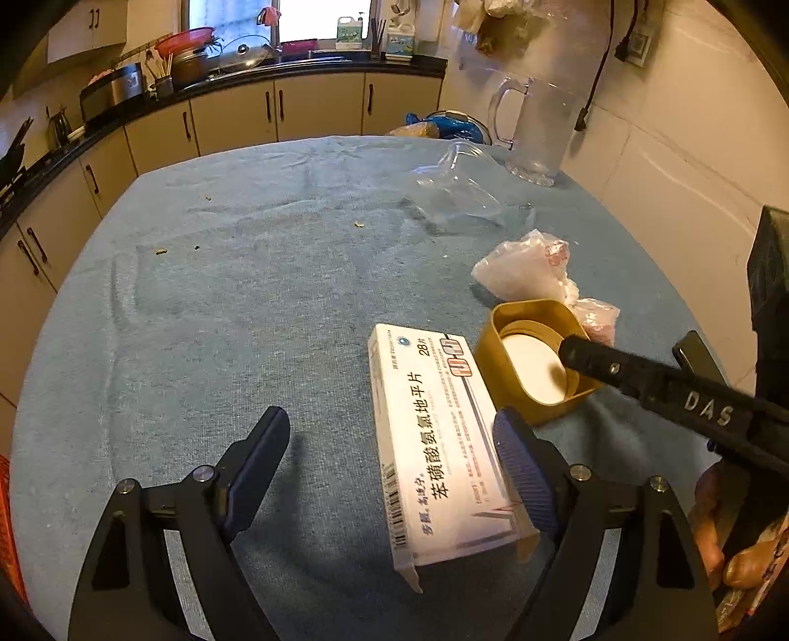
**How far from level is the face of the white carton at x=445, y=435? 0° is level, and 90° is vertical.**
12°.

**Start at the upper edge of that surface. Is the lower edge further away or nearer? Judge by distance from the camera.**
Nearer.

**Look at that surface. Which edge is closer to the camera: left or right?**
Left.

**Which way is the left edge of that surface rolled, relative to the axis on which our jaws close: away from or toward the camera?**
Toward.

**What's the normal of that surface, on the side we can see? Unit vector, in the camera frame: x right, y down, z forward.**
x=0.25, y=-0.72, z=-0.65

